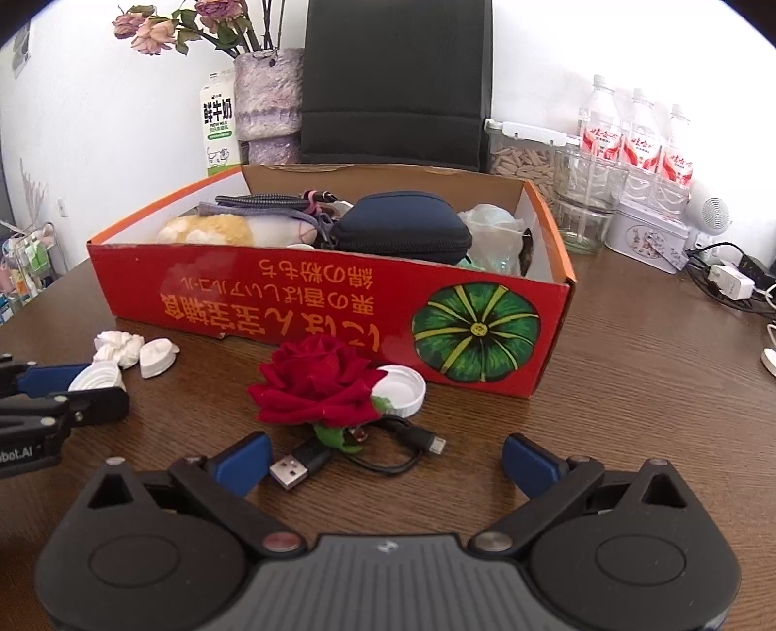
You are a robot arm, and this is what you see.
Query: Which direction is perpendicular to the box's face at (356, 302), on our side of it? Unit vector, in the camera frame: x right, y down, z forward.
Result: [-0.25, 0.57, -0.78]
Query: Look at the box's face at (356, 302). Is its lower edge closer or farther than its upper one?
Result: farther
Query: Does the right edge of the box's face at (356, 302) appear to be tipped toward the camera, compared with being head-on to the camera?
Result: yes
